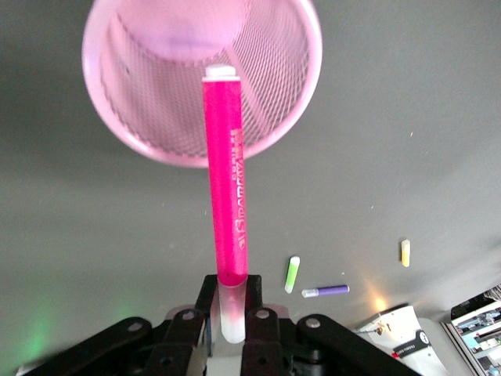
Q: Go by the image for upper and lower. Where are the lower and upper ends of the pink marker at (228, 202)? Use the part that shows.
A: (236, 342) and (220, 65)
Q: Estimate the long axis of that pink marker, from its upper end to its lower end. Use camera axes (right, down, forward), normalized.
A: [0.02, 0.93, 0.37]
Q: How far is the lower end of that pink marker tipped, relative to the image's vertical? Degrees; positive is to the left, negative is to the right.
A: -3
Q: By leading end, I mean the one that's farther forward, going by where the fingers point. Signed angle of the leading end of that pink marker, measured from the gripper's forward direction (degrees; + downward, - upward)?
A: 73
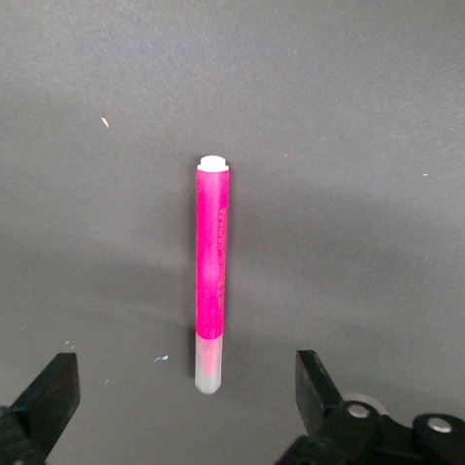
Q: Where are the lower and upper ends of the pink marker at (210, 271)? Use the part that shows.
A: (207, 393) and (214, 155)
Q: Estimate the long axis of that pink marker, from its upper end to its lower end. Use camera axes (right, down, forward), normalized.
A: [-0.04, 0.96, 0.29]
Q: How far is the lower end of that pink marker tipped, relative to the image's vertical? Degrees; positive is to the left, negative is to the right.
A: 2
